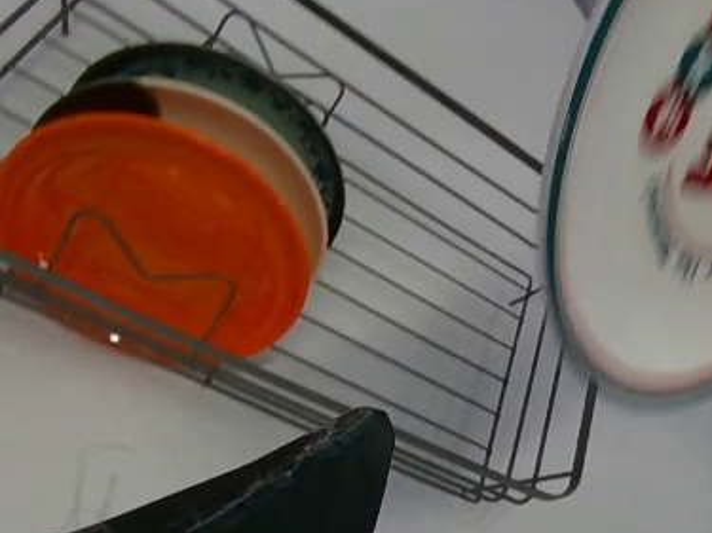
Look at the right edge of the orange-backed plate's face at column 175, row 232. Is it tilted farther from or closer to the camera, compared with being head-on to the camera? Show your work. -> Normal (right, down, forward): x=-0.12, y=0.52, z=-0.85
Result: Closer.
